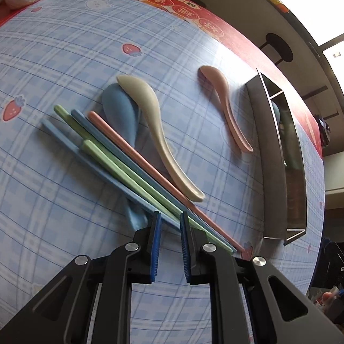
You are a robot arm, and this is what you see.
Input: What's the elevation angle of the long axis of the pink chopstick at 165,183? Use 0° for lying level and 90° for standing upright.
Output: 4°
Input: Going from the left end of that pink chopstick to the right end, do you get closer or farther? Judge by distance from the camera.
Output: farther
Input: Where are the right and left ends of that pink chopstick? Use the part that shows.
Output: 245,251 and 88,113
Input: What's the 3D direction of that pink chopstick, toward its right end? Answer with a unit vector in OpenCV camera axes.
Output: x=0.70, y=0.65, z=0.28
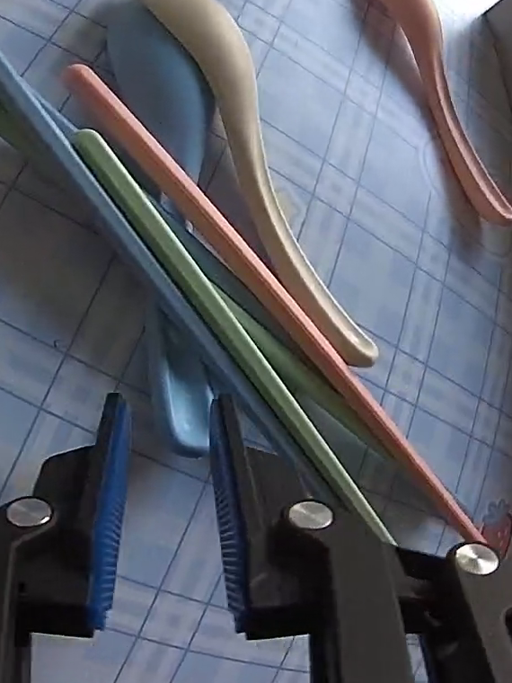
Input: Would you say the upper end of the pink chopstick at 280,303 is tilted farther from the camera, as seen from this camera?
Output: no
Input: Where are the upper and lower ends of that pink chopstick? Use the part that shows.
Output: 68,67 and 478,545
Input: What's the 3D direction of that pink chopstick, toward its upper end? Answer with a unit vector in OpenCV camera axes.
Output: x=-0.64, y=-0.72, z=-0.28
